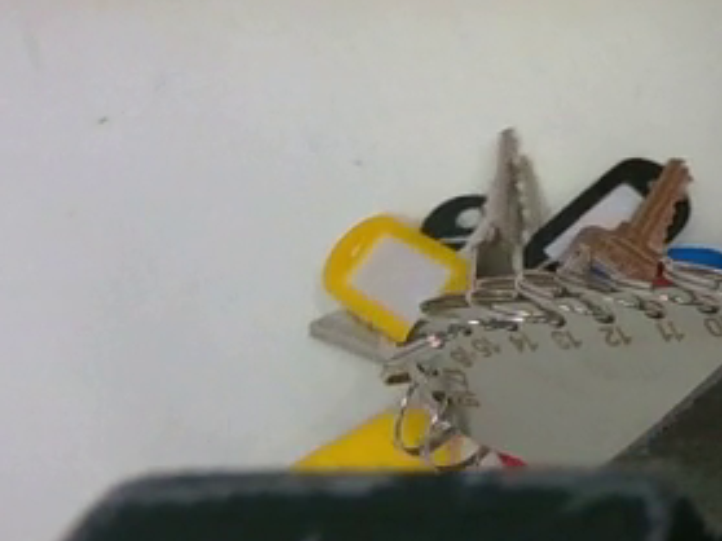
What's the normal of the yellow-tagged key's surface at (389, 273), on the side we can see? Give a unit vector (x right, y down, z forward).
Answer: (-0.42, -0.20, -0.88)
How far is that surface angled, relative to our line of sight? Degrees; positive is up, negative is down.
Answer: 12
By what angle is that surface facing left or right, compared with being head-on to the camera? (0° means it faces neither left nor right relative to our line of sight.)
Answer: 24 deg left.
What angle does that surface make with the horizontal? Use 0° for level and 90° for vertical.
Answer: 2 deg.
